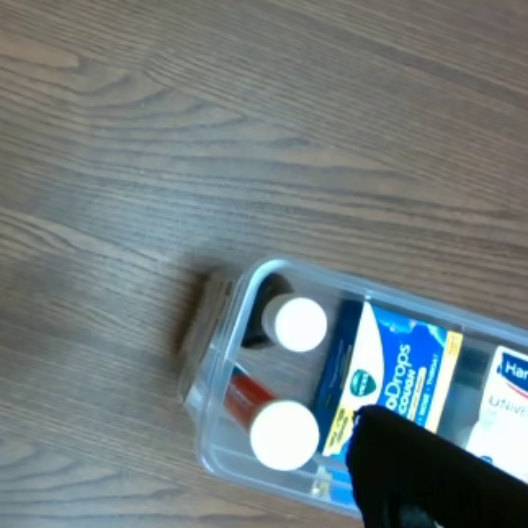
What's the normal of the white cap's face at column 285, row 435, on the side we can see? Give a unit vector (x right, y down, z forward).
(0.32, 0.09, -0.94)
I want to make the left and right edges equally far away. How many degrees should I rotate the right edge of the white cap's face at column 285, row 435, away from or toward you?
turn it toward me by 21 degrees
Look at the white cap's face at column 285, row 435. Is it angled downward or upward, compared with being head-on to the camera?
downward
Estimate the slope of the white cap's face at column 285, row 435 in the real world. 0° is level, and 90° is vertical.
5 degrees
